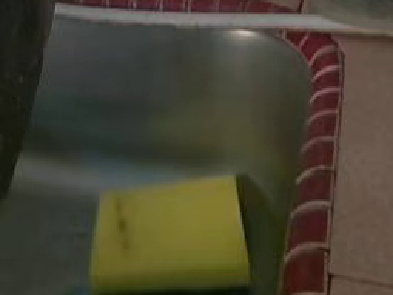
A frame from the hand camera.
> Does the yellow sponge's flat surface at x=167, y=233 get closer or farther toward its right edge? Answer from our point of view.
closer
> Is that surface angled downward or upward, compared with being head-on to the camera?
up
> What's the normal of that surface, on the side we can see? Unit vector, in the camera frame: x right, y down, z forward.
x=-0.13, y=-0.66, z=-0.74
